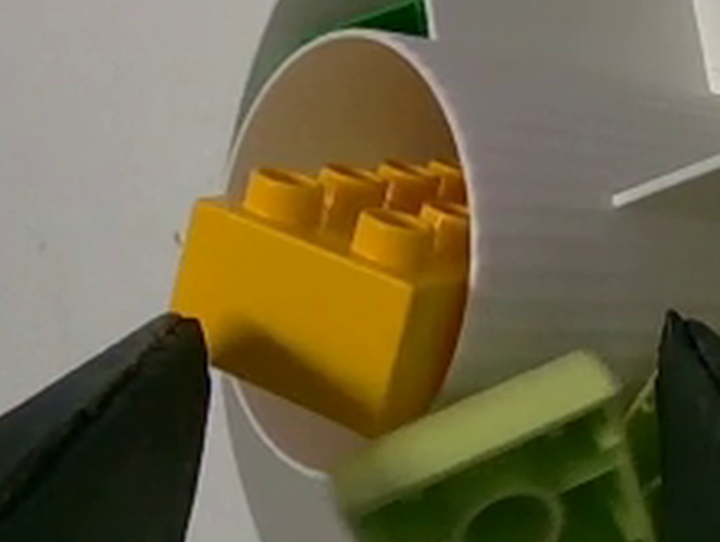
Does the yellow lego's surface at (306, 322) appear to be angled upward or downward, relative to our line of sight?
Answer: down
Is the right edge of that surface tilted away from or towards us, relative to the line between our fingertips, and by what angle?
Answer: 26° towards
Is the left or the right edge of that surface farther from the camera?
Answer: left
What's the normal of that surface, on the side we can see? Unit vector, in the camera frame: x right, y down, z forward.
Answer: x=-0.53, y=0.15, z=-0.84
